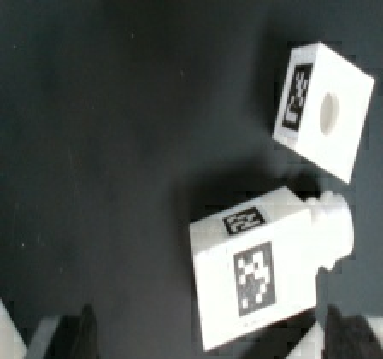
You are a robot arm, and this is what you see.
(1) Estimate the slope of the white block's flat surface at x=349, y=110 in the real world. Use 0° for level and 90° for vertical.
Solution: 2°
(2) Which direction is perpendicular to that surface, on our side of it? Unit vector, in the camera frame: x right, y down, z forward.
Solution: x=0.06, y=0.21, z=-0.98
